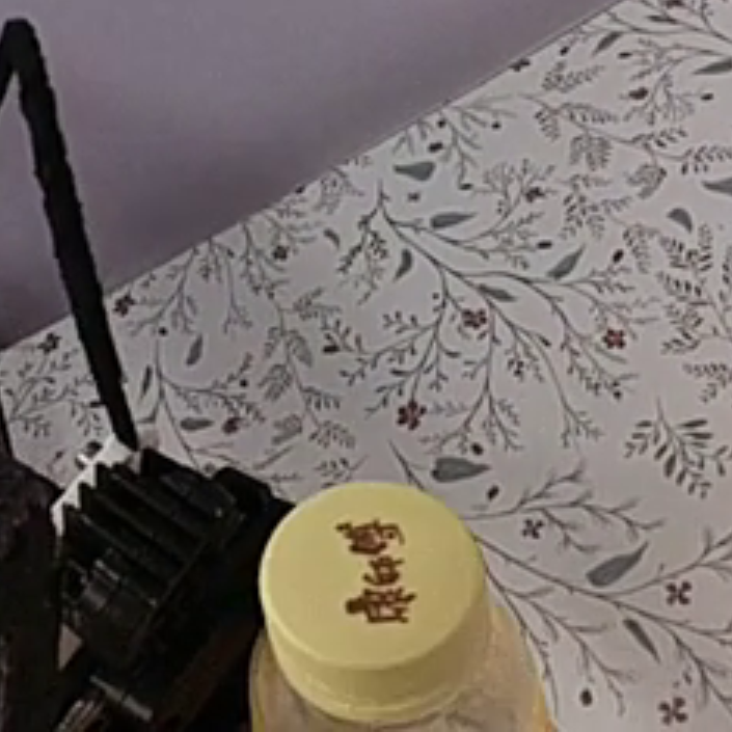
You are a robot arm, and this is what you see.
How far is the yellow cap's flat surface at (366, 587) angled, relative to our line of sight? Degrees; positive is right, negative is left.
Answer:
-3
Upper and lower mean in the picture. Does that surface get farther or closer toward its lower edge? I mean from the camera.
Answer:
Closer.
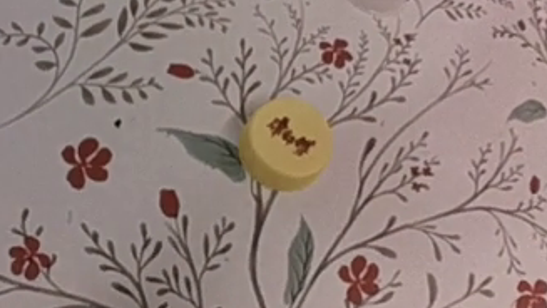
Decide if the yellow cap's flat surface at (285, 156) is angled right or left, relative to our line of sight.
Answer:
Right.
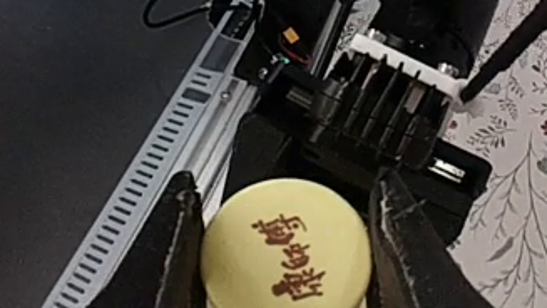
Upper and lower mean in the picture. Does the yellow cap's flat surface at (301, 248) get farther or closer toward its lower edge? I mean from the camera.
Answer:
Closer.
